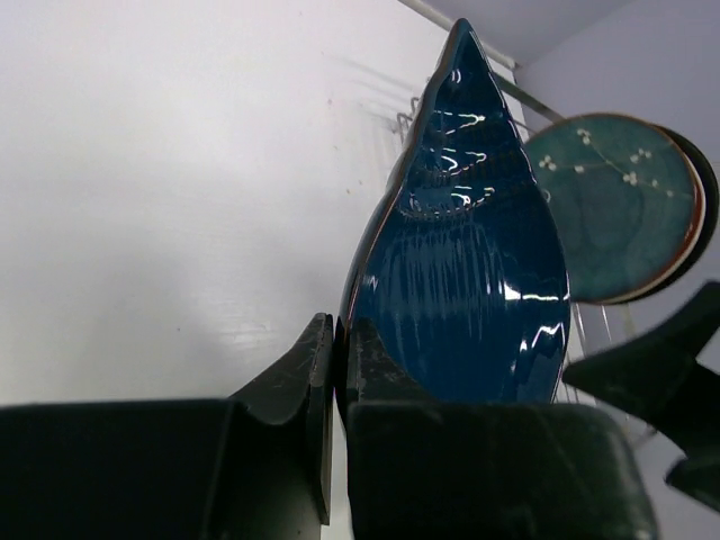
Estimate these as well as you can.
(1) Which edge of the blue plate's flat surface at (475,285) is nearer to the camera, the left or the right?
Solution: The left edge
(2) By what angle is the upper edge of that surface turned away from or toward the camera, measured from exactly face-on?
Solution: Away from the camera by 2 degrees
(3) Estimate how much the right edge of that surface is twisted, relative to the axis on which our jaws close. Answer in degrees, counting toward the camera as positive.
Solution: -31
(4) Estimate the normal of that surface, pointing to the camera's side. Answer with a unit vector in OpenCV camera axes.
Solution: (0.50, -0.05, -0.86)
